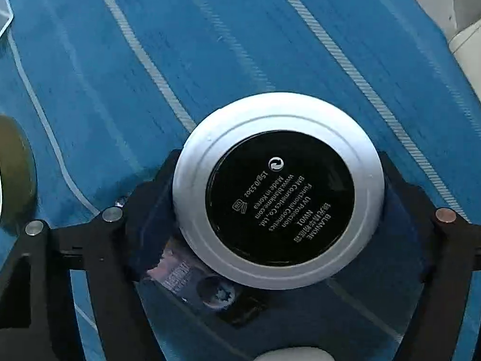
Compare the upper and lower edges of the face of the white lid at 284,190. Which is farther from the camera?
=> lower
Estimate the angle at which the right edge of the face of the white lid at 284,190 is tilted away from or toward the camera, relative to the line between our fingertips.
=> 0°
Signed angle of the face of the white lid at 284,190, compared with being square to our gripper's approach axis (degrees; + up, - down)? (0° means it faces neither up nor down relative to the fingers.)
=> 25
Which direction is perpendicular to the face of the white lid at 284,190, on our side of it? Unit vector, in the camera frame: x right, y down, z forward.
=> (-0.12, 0.17, -0.98)
